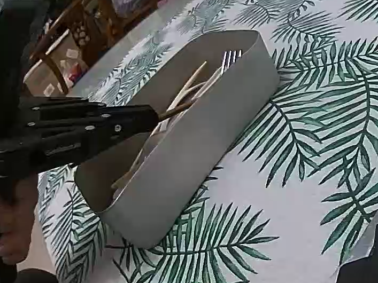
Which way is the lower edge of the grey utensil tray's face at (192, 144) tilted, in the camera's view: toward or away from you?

Away.

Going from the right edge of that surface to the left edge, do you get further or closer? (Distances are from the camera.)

Closer.

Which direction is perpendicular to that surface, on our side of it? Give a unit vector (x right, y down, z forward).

x=0.50, y=0.20, z=-0.84

